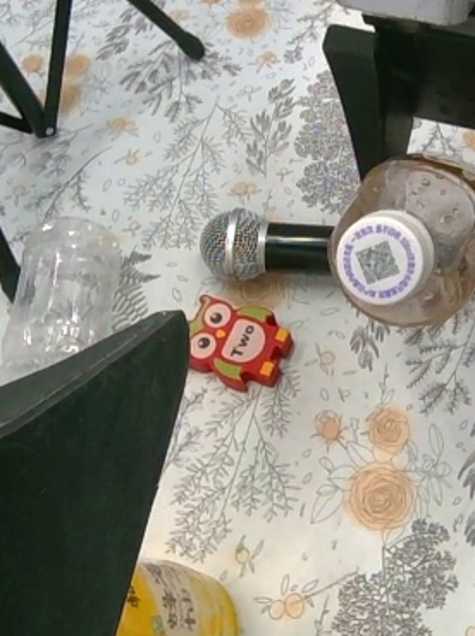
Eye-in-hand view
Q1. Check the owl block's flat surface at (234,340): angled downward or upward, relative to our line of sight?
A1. Upward.

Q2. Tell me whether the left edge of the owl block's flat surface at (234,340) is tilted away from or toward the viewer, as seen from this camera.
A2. Away from the viewer.

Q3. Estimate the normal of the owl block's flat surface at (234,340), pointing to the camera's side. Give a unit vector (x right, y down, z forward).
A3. x=-0.20, y=-0.42, z=-0.89

